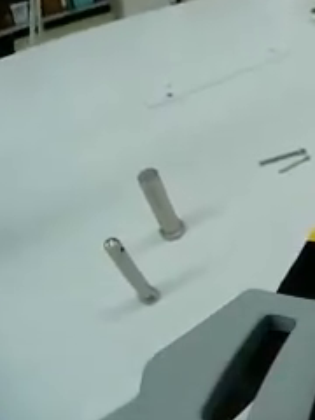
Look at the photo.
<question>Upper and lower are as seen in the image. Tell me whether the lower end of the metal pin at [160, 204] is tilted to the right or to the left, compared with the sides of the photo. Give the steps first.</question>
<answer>Ends: lower [177, 238]; upper [144, 169]
Result: Right</answer>
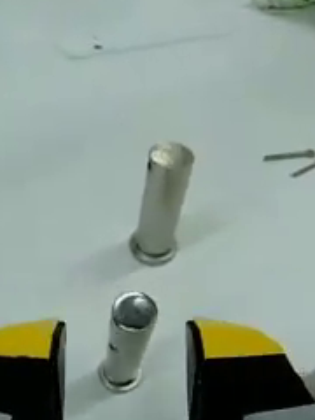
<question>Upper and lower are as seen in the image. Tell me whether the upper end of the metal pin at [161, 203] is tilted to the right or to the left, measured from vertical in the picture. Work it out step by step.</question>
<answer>Ends: upper [173, 142]; lower [148, 263]
Result: Right</answer>
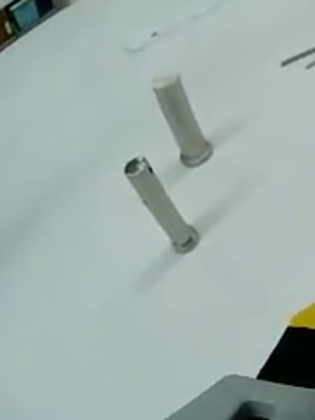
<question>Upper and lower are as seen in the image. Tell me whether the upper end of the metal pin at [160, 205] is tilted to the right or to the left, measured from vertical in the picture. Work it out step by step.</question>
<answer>Ends: upper [130, 159]; lower [192, 248]
Result: Left</answer>
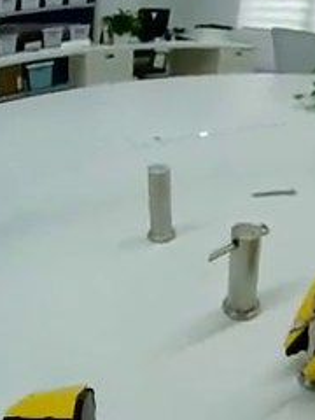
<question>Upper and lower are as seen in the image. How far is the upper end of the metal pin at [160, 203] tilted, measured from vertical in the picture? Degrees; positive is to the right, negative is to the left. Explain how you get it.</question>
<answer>Ends: upper [159, 165]; lower [162, 242]
Result: -2</answer>
